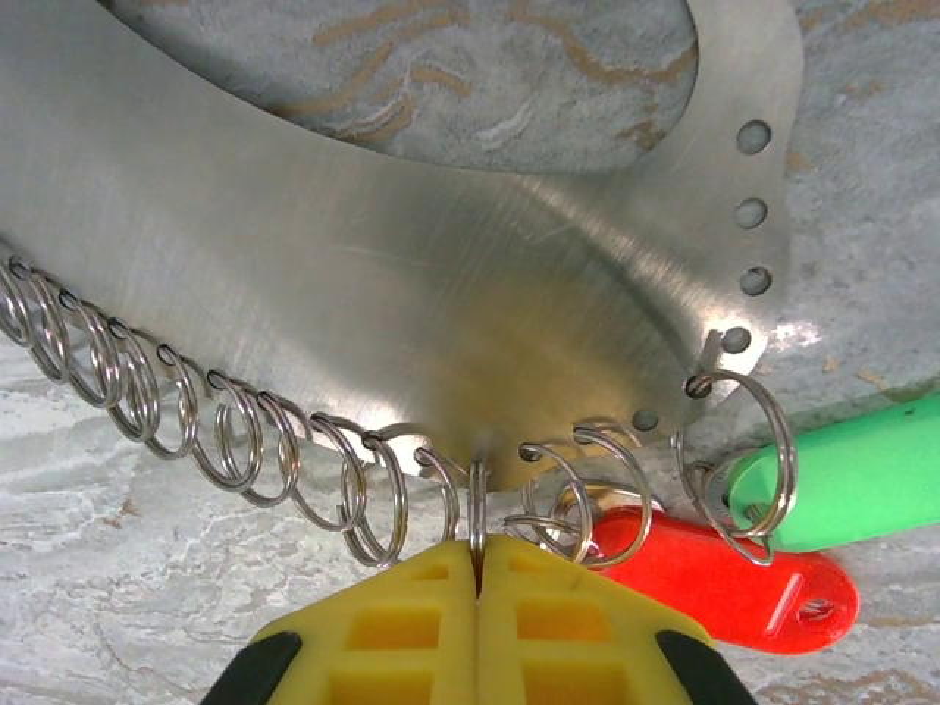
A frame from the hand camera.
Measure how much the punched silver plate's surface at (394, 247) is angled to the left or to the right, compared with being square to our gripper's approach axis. 11 deg left
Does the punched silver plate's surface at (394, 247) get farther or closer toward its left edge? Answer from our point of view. farther
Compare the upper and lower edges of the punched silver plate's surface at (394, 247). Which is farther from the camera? lower
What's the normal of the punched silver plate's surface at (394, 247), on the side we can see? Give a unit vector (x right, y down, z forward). (-0.19, 0.40, -0.90)
